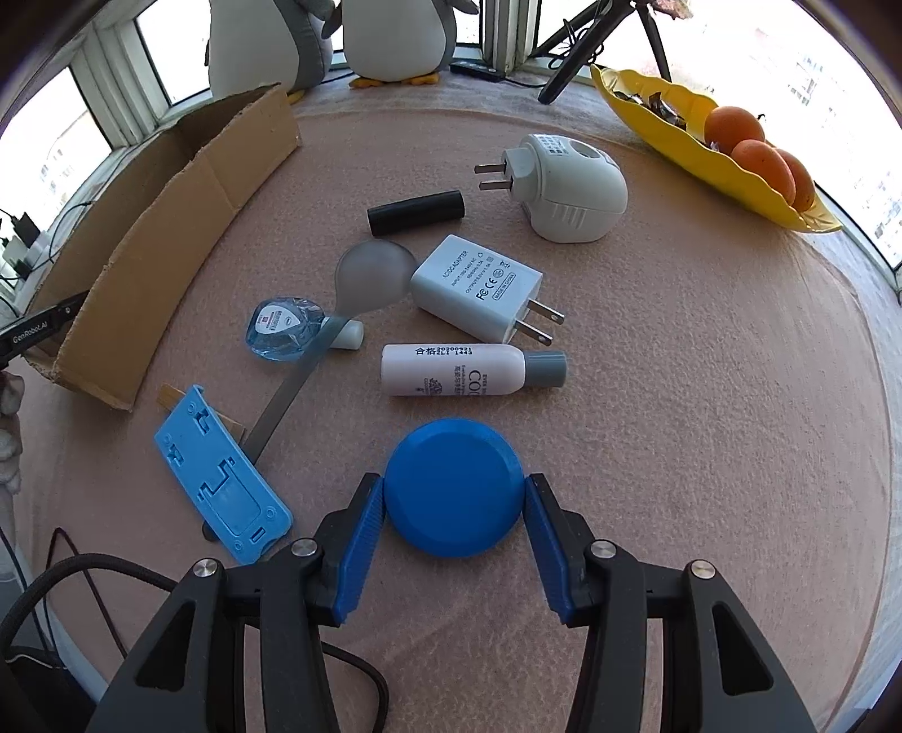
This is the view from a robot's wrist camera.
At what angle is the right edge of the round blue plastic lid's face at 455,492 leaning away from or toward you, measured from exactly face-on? 0°
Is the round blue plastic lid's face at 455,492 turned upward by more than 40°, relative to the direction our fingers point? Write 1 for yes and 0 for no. 0
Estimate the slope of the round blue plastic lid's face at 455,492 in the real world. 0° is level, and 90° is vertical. 8°
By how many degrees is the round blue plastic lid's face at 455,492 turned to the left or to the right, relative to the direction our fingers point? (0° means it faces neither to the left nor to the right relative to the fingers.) 0°
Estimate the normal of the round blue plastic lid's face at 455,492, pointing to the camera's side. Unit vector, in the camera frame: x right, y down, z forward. (-0.01, -0.28, -0.96)
